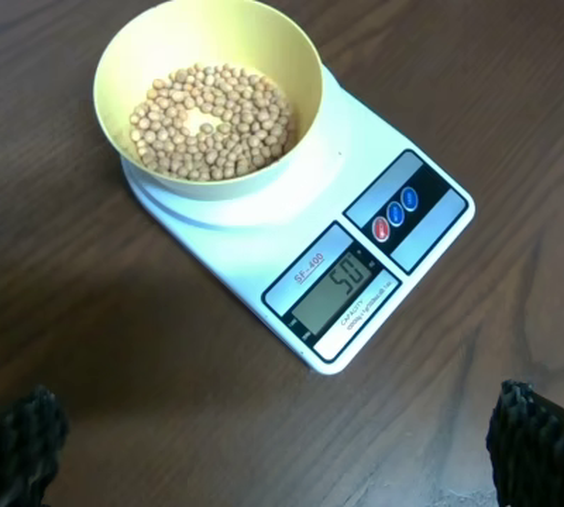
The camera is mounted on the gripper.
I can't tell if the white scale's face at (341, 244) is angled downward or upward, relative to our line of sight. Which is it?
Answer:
Up
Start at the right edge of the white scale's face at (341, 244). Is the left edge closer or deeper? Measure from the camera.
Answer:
Closer
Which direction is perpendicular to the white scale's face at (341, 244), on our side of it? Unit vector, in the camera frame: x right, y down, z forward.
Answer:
x=0.12, y=-0.29, z=-0.95
